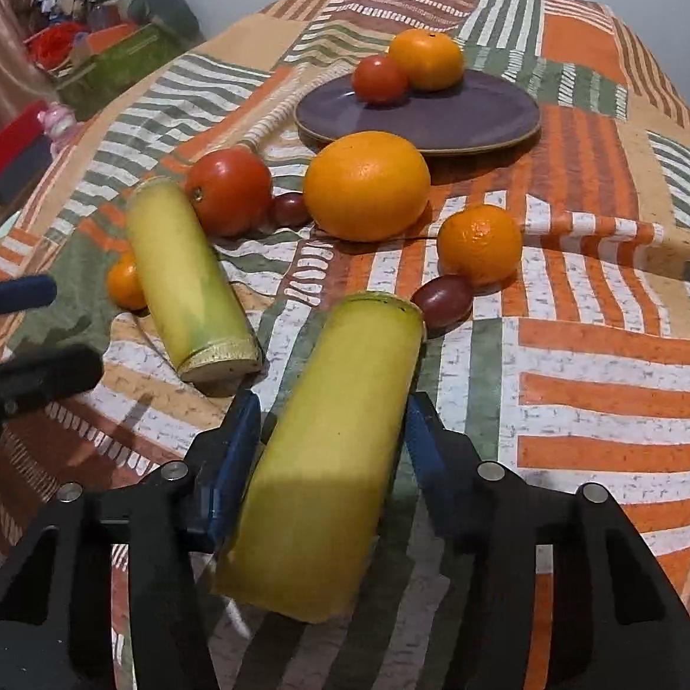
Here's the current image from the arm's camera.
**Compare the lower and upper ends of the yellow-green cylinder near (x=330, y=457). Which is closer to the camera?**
Lower.

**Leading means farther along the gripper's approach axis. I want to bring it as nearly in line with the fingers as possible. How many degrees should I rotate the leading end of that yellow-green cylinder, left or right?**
Turn it left by 19 degrees.

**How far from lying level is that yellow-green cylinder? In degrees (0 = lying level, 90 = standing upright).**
14 degrees.

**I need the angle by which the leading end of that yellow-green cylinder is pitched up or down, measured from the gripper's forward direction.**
Up by 29 degrees.

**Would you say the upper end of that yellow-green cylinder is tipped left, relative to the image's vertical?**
Nope.

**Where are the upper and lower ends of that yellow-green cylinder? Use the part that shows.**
(x=383, y=292) and (x=270, y=616)

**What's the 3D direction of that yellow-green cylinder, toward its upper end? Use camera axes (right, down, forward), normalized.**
x=0.27, y=-0.71, z=0.65

